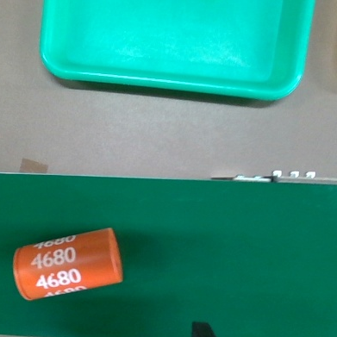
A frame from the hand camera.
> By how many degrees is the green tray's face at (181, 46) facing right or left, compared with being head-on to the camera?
Right by 7 deg.
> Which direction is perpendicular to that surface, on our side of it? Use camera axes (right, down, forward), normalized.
(0.09, -0.03, -1.00)
